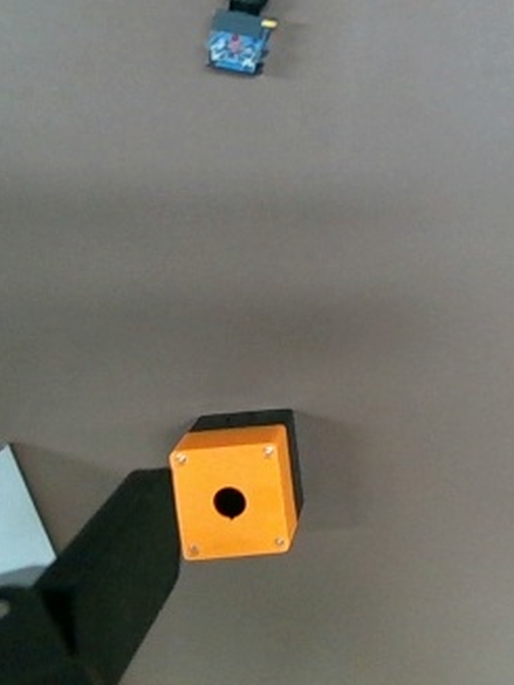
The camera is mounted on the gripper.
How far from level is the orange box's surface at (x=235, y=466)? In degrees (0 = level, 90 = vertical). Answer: 3°.
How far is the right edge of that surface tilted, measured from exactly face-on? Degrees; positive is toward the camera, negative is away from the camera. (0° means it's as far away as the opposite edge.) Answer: 16
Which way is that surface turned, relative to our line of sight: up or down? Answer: Down.
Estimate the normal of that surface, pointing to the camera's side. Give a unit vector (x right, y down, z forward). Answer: x=-0.24, y=0.25, z=-0.94
